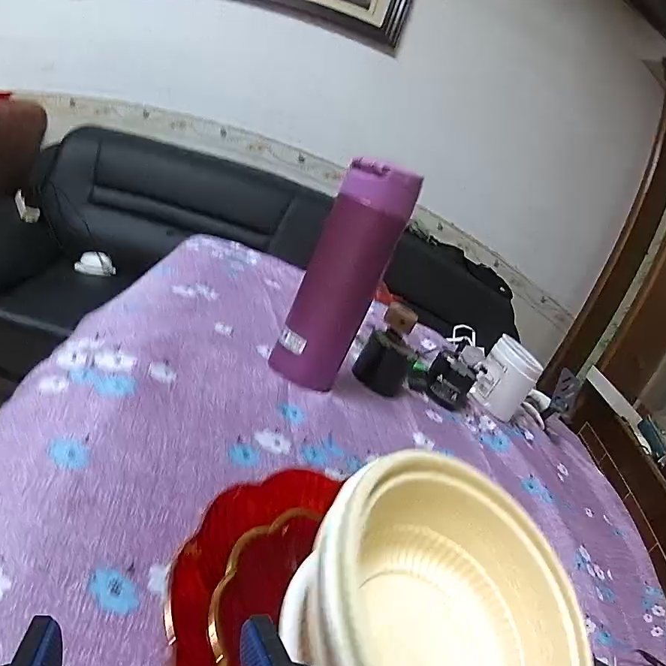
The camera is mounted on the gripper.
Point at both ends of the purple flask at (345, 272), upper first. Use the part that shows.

(390, 161) and (295, 383)

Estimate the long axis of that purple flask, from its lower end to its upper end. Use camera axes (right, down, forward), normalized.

(0.43, -0.88, -0.20)

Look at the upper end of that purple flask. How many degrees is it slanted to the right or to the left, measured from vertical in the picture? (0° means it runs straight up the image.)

to the right by 23 deg

